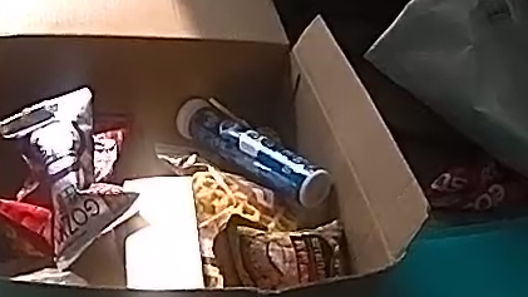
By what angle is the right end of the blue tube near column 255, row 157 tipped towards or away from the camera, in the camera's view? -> 40 degrees towards
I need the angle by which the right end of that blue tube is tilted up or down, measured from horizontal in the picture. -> 31 degrees down
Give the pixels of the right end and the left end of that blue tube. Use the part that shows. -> column 332, row 203 and column 178, row 111
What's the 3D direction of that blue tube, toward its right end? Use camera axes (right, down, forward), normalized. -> [0.67, 0.38, -0.64]
